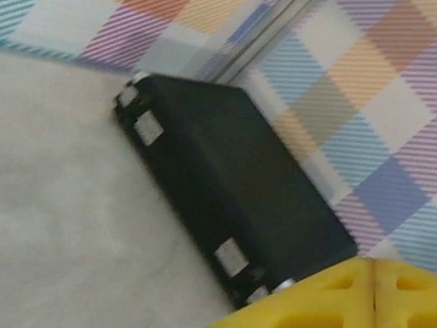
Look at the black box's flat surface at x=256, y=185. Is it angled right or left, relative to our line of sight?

right

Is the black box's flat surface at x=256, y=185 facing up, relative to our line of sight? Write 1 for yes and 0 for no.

1

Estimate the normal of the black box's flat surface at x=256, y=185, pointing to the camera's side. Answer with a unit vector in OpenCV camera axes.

(0.61, -0.62, -0.49)

